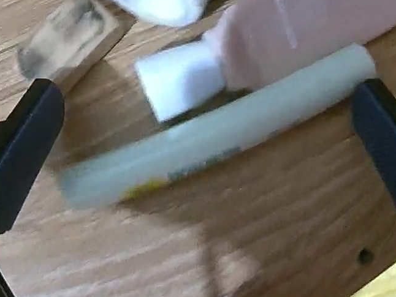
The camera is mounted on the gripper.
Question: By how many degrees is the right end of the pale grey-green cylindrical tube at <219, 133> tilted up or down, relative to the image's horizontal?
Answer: Up by 25°.

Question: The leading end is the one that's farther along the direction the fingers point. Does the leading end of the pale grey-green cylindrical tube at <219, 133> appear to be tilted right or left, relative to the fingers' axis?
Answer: Right.

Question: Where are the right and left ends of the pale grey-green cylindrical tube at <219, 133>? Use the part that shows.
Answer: <368, 53> and <62, 195>

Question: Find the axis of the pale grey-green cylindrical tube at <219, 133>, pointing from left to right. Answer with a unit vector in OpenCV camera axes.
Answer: [0.91, -0.42, 0.04]

